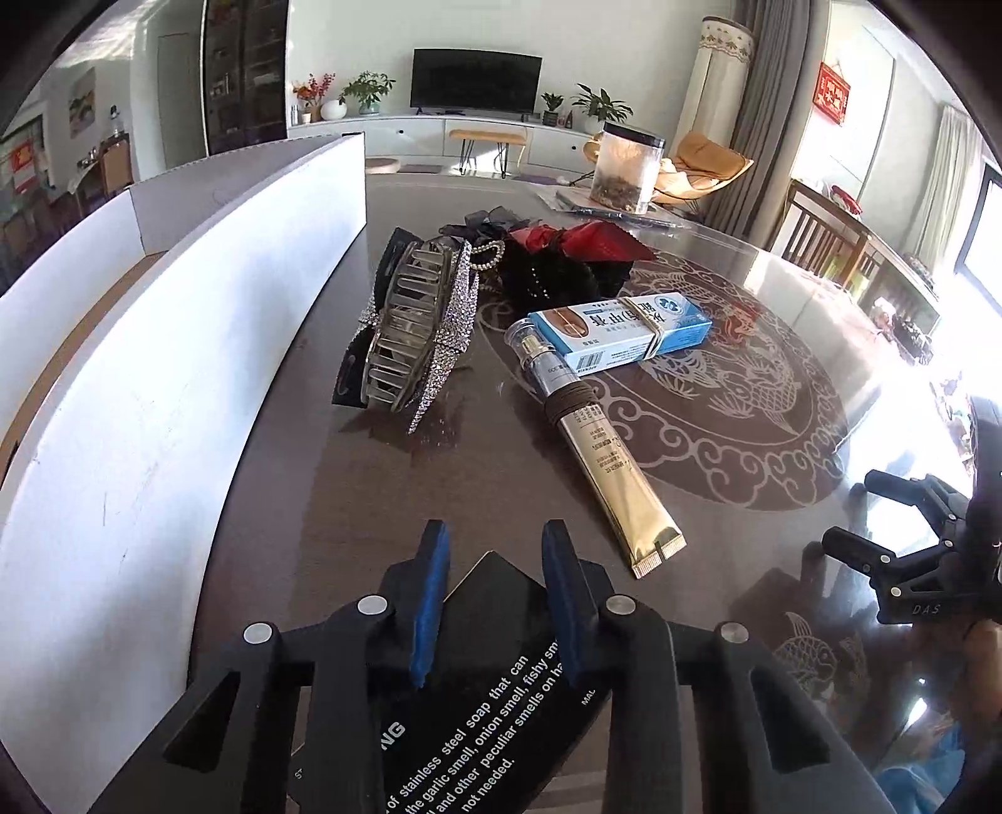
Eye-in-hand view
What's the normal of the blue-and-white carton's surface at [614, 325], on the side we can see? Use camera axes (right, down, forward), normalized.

[0.12, -0.66, -0.74]

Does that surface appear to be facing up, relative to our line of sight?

yes

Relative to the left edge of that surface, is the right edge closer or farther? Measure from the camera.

farther

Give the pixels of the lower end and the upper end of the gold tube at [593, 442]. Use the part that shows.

[662, 565] and [516, 322]

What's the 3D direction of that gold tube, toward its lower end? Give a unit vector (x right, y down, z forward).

[0.43, 0.79, -0.44]

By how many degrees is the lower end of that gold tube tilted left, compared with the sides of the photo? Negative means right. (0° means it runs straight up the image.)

-31

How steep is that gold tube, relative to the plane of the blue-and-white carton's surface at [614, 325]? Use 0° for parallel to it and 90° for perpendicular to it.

9°

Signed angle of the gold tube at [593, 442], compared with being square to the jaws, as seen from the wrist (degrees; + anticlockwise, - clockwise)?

32

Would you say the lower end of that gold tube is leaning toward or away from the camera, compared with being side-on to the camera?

toward

